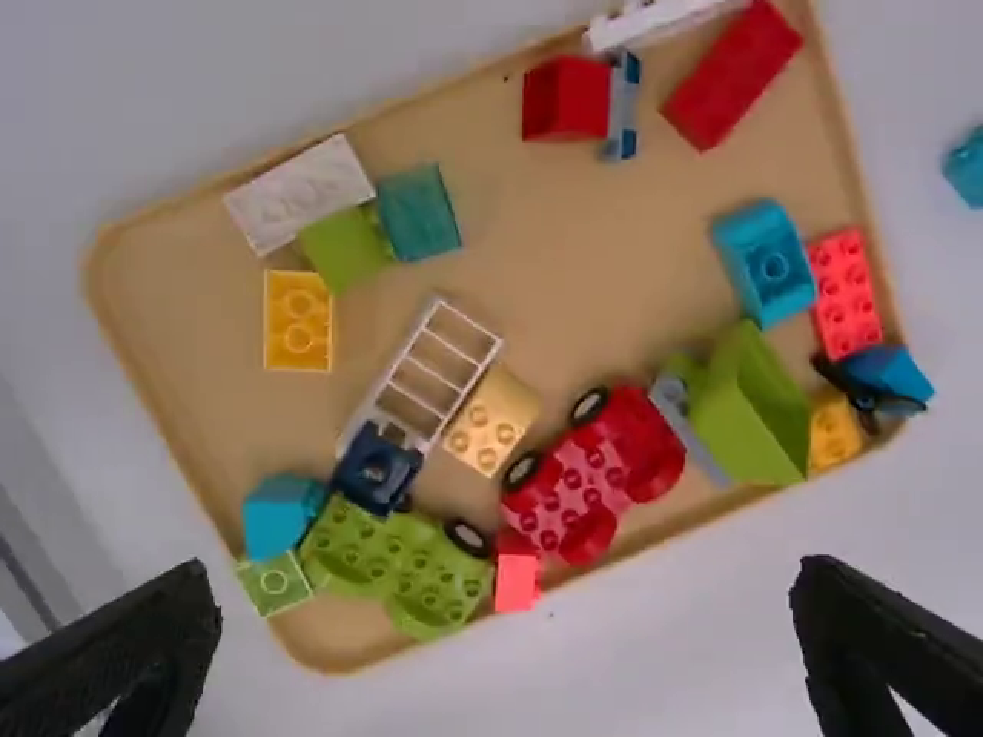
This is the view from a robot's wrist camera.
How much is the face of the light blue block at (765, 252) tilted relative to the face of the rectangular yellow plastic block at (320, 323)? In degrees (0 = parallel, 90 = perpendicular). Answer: 6 deg
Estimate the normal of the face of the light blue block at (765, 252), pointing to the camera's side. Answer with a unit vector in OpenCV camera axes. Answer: x=-0.05, y=0.17, z=-0.98
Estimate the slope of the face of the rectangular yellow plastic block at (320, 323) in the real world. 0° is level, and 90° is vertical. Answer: 1 deg
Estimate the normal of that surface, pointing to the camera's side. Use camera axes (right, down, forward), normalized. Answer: x=0.05, y=0.15, z=-0.99
